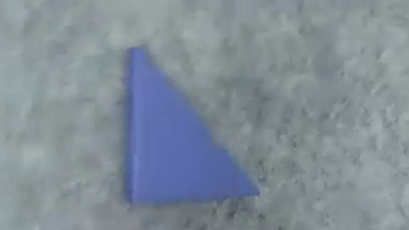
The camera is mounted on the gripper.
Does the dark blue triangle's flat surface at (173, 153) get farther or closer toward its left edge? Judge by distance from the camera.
Closer
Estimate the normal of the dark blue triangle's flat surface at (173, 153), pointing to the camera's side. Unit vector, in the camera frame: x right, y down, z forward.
x=0.51, y=-0.03, z=-0.86
